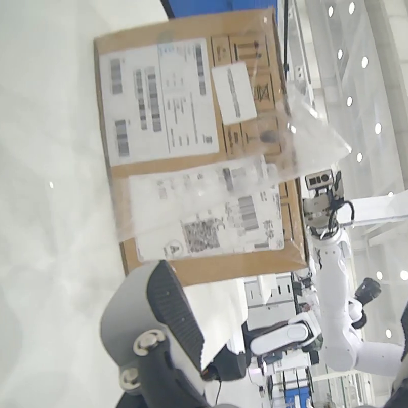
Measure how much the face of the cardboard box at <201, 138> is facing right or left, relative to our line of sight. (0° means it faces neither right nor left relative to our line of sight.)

17 degrees left.

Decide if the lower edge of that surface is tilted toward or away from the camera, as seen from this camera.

Toward.

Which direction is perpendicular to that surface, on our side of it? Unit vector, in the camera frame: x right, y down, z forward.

[-0.28, -0.17, -0.94]

